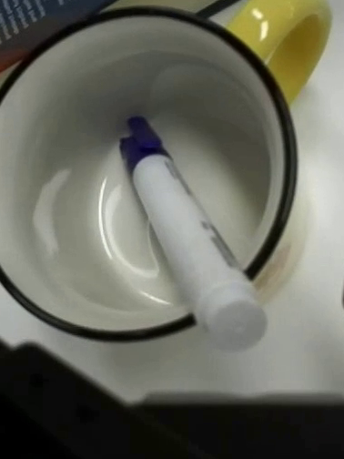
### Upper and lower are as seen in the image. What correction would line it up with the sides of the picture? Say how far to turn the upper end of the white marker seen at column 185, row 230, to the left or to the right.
turn it right by 28 degrees

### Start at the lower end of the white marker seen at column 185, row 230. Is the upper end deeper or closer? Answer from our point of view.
deeper

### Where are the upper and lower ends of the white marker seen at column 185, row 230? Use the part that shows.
column 127, row 120 and column 248, row 347

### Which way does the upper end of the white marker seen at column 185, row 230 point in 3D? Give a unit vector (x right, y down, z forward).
(-0.21, -0.45, 0.87)

